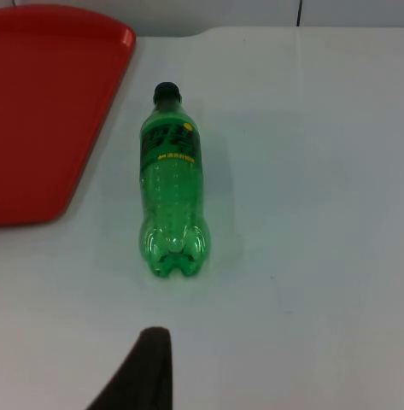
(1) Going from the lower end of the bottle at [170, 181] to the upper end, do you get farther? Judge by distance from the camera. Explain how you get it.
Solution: Ends: upper [168, 82]; lower [173, 276]
Axis, lower to upper (right, down, forward): (-0.05, -0.82, 0.57)
Result: Yes.
